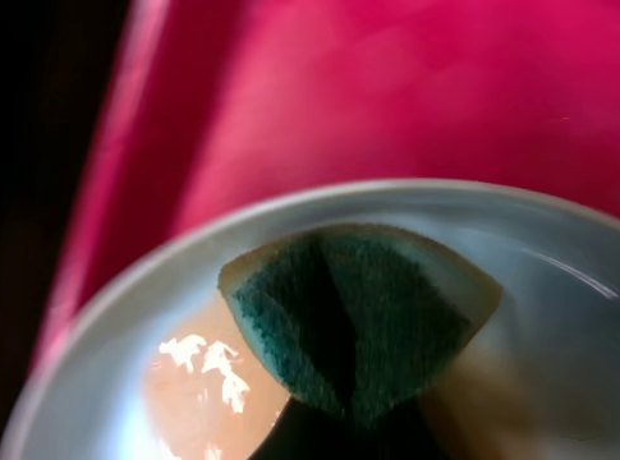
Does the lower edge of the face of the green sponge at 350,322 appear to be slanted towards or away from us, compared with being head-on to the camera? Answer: towards
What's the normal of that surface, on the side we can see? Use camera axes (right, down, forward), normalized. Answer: x=0.02, y=-0.42, z=-0.91
